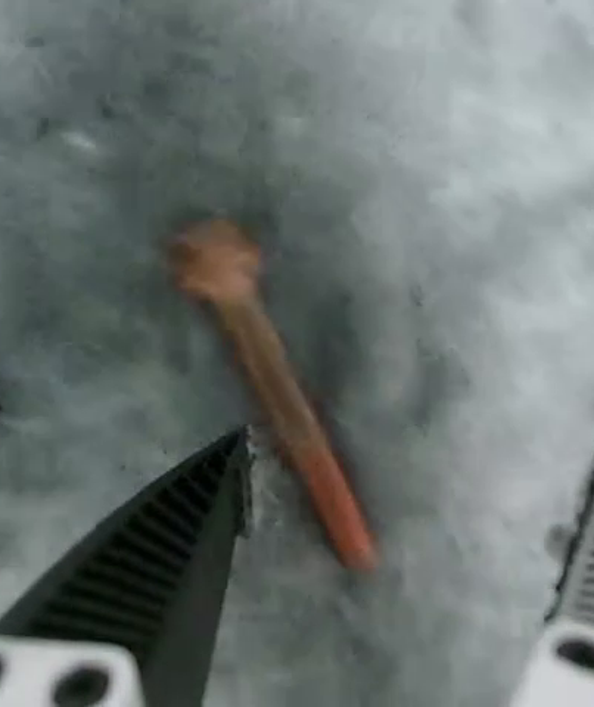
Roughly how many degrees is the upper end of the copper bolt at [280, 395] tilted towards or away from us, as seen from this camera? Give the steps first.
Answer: Ends: upper [195, 224]; lower [366, 571]
Axis, lower to upper (right, down, forward): x=-0.43, y=-0.89, z=-0.13
Result: 11 degrees towards us
